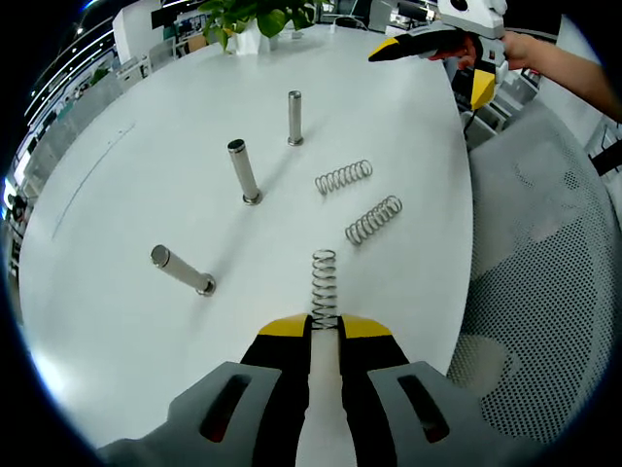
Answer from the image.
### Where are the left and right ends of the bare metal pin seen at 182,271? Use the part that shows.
152,251 and 215,290

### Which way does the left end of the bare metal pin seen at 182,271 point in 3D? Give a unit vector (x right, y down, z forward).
x=0.03, y=-0.45, z=-0.89

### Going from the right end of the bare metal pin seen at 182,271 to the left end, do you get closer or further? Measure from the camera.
closer

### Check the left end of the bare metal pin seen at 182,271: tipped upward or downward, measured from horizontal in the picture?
upward

